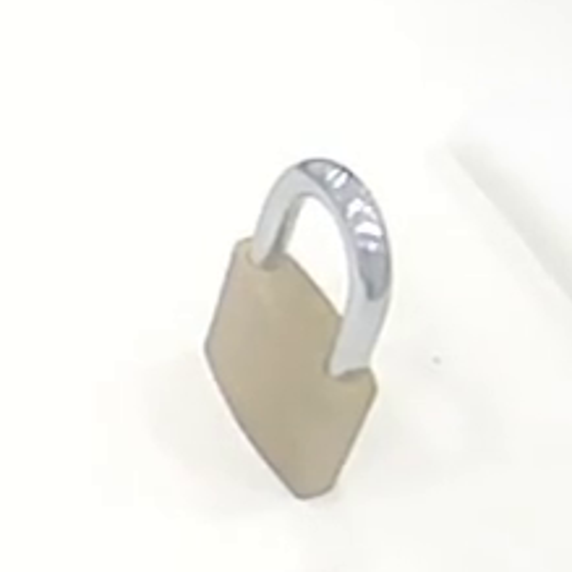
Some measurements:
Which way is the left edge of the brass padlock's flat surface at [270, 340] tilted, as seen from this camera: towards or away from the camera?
away
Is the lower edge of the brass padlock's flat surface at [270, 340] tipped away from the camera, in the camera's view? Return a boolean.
true
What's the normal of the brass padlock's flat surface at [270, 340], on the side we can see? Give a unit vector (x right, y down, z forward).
[-0.82, 0.16, -0.55]
